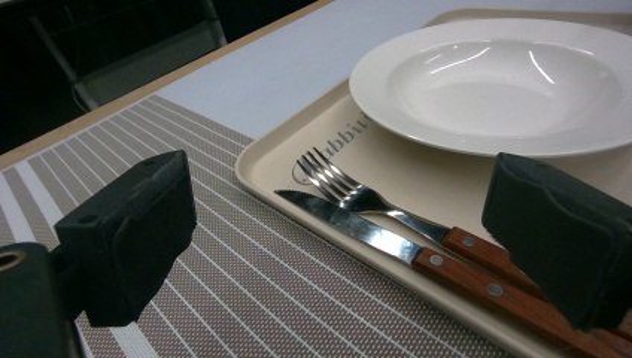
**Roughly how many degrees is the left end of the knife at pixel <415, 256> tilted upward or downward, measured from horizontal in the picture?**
Upward by 26 degrees.

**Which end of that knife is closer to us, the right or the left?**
The right end.

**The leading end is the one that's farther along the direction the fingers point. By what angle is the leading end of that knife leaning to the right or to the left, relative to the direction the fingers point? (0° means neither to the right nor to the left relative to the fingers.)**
To the left by 46 degrees.

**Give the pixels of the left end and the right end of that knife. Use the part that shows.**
<278, 187> and <617, 356>

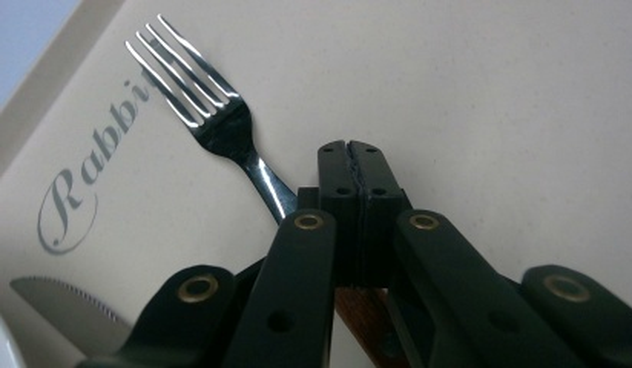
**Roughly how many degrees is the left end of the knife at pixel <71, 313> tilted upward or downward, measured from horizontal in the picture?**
Upward by 36 degrees.

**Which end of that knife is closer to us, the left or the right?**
The right end.

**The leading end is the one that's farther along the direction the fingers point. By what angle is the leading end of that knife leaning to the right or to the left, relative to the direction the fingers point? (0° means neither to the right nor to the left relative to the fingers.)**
To the left by 65 degrees.

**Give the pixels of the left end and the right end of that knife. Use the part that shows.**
<19, 275> and <119, 348>

